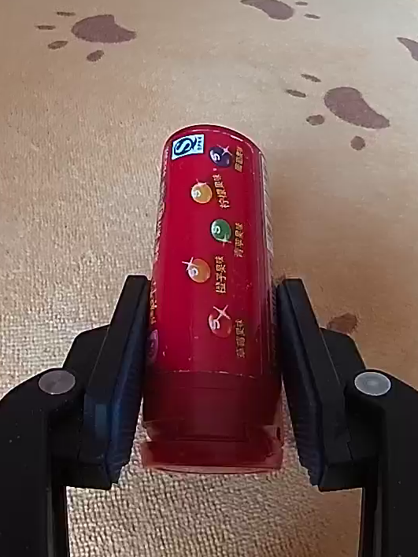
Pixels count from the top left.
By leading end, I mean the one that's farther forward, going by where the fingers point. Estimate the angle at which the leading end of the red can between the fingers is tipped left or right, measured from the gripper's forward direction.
2 degrees right.
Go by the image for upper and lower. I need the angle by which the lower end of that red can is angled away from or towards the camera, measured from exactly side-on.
26 degrees towards the camera.
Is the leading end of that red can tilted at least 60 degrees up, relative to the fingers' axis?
No.
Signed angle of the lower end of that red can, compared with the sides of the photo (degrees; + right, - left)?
-1
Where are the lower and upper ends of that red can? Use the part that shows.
column 209, row 472 and column 215, row 125
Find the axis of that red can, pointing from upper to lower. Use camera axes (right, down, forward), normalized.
x=-0.02, y=0.90, z=-0.43
